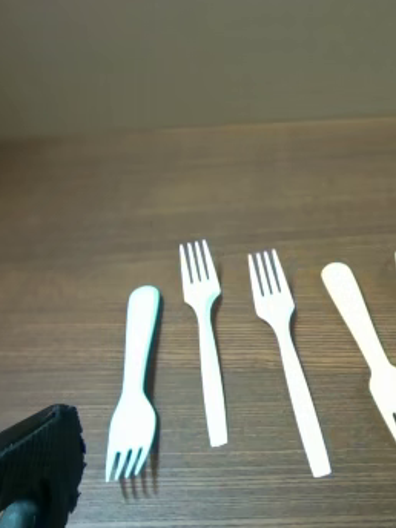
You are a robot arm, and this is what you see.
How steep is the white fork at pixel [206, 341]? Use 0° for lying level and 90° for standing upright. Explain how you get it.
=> Ends: lower [219, 445]; upper [195, 241]
Axis, upper to lower (right, down, forward): (0.07, 0.61, -0.79)
Up: (-0.23, -0.77, -0.59)
Result: 1°
